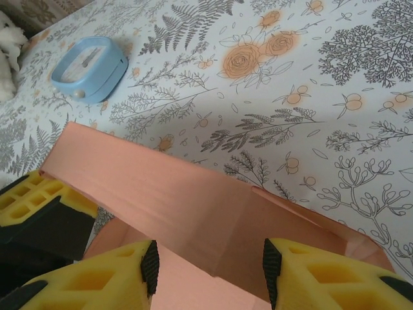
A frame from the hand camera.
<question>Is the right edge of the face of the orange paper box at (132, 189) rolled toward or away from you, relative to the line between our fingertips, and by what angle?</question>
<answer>Toward me by 24 degrees</answer>
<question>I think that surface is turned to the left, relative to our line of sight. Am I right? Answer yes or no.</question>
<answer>Yes</answer>
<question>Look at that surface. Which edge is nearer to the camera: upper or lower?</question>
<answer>The lower edge</answer>
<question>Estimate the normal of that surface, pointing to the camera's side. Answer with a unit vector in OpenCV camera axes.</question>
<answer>x=-0.42, y=-0.38, z=-0.82</answer>
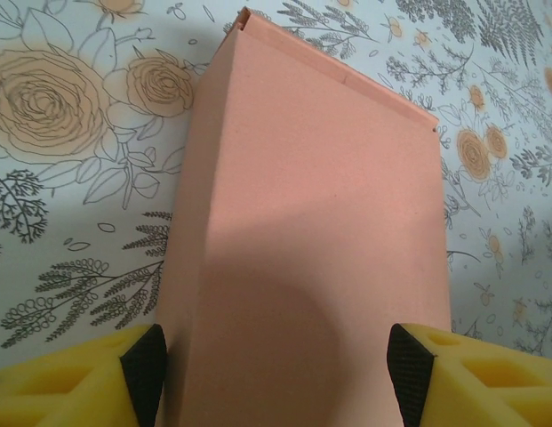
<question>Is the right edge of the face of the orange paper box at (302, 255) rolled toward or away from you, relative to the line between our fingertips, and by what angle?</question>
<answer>Away from me by 31 degrees</answer>
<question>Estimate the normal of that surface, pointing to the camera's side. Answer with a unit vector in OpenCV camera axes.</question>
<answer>x=0.51, y=-0.21, z=-0.84</answer>
